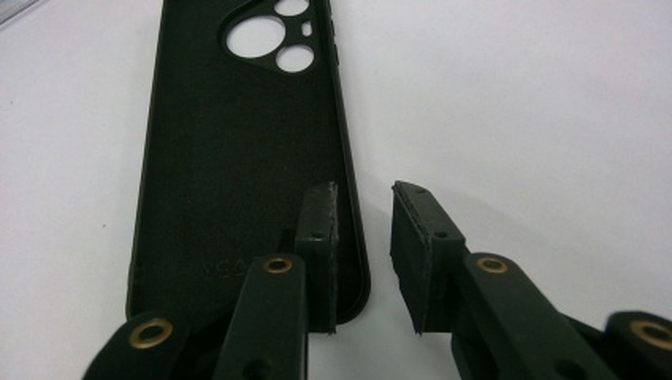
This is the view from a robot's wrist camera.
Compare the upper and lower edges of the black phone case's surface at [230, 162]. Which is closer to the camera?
Lower

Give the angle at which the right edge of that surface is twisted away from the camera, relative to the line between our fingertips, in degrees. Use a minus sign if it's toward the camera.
-3

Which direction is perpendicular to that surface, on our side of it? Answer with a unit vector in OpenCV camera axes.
x=-0.05, y=-0.41, z=-0.91

